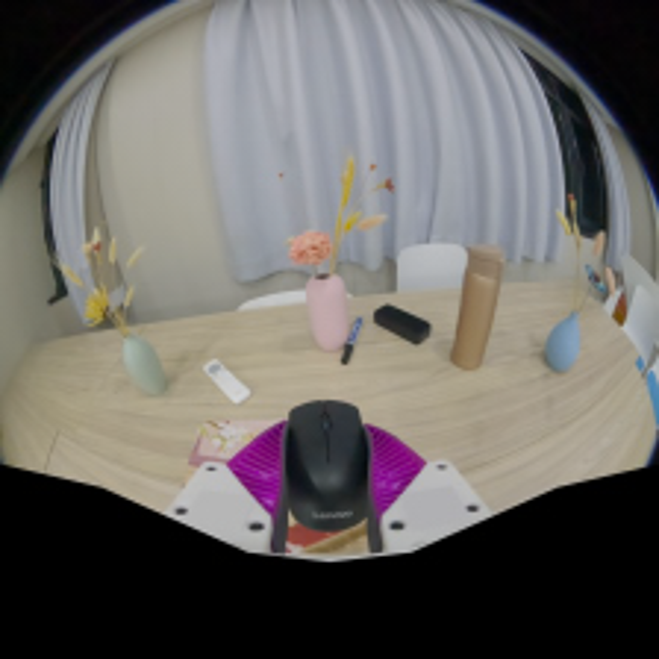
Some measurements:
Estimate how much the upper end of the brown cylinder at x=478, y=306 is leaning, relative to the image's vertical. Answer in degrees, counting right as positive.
10
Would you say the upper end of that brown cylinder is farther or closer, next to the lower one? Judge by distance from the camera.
closer
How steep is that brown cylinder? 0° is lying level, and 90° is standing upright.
88°
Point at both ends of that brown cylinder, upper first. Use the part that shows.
x=486, y=244 and x=464, y=368
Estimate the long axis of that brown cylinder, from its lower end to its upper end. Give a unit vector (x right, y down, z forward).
x=-0.12, y=-0.84, z=-0.54
